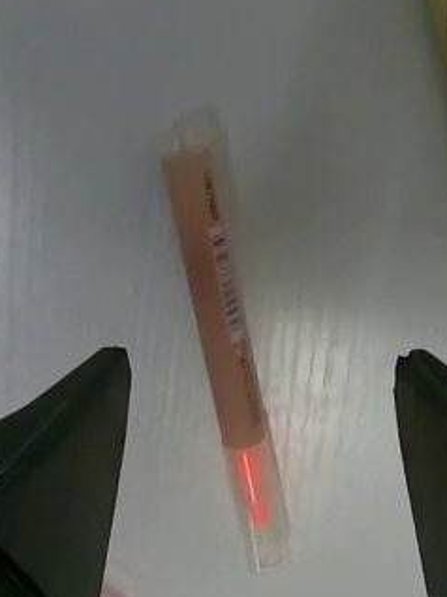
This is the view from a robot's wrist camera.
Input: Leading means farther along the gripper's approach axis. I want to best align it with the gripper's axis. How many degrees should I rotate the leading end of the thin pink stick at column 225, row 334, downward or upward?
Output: turn it 60 deg down
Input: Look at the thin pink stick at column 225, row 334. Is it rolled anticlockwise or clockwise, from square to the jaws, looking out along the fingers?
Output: anticlockwise
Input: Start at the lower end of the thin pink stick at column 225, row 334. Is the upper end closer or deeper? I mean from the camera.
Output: closer
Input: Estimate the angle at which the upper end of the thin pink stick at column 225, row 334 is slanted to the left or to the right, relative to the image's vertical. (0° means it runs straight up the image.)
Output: 11 deg left
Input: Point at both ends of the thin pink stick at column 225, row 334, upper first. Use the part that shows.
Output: column 182, row 113 and column 271, row 566
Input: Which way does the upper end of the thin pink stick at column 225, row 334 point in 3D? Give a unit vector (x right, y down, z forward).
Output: (-0.18, -0.91, -0.36)
